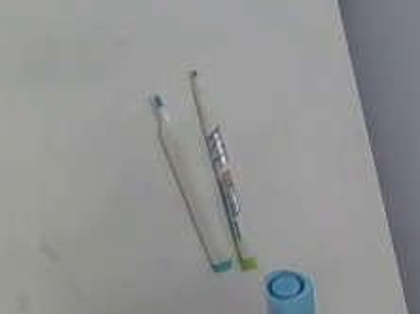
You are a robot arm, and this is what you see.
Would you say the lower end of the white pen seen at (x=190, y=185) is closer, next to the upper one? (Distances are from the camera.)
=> No
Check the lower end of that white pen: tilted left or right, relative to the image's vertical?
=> Right
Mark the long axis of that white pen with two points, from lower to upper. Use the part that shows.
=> (x=229, y=269) and (x=150, y=97)
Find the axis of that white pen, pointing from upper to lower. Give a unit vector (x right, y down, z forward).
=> x=0.40, y=0.90, z=0.15
